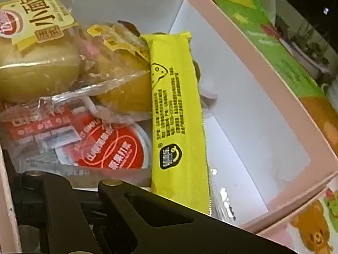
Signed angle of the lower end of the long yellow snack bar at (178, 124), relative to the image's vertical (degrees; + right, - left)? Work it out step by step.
Ends: lower (180, 217); upper (166, 31)
Result: 4
